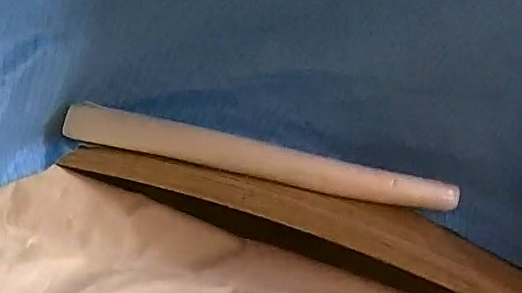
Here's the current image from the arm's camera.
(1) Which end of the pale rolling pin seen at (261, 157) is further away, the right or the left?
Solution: The right end.
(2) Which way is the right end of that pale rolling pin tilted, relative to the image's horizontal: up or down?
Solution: Down.
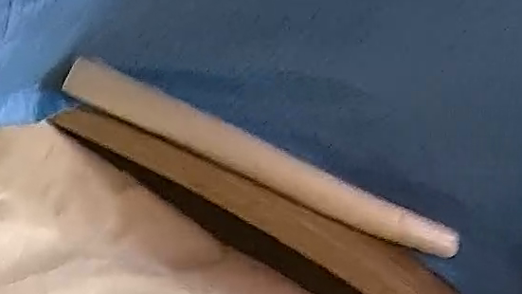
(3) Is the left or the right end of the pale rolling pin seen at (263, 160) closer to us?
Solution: The left end.
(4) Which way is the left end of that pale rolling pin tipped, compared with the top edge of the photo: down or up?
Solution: Up.
